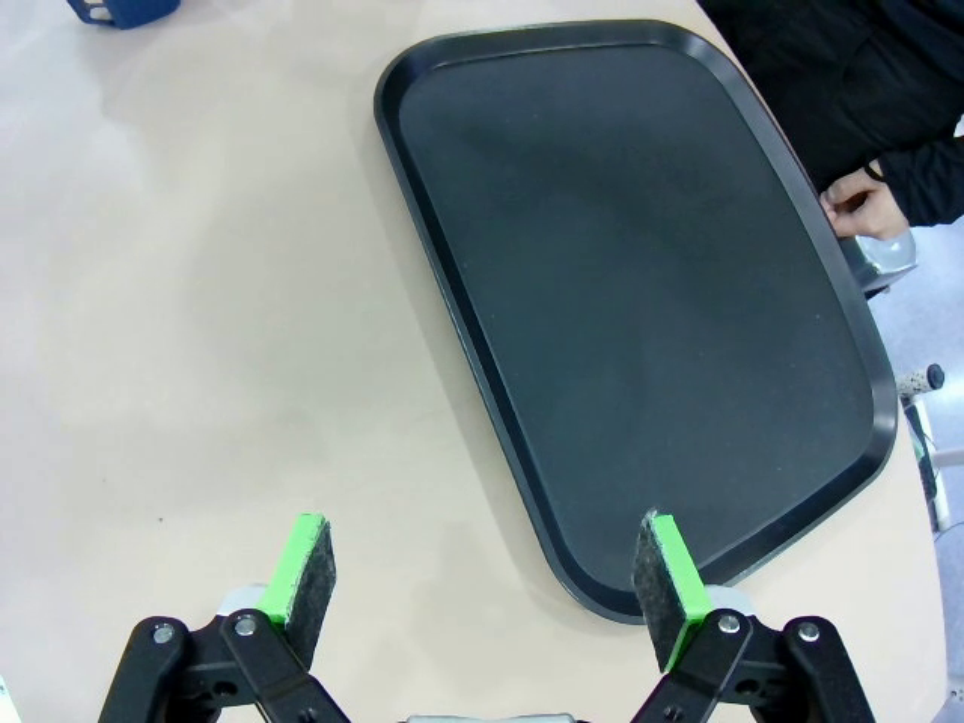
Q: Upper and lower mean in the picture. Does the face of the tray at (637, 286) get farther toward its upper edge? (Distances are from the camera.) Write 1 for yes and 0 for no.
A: 1
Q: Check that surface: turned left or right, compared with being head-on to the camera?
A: right
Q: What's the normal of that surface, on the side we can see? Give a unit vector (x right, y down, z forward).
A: [0.16, -0.23, -0.96]
